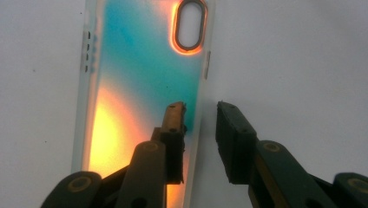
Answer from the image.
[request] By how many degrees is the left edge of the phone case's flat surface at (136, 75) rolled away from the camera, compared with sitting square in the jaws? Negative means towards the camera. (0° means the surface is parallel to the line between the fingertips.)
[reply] 4
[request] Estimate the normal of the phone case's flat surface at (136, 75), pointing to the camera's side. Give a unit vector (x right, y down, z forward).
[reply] x=-0.07, y=0.06, z=-1.00
